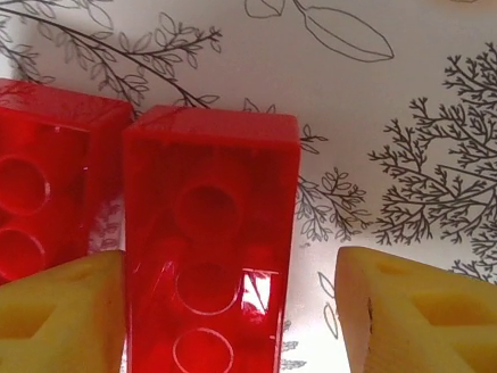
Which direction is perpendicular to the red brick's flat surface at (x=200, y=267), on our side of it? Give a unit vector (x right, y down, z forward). [-0.04, 0.39, -0.92]
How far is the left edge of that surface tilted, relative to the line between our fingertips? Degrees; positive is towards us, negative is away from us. -5
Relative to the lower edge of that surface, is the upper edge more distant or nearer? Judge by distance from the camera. Nearer.
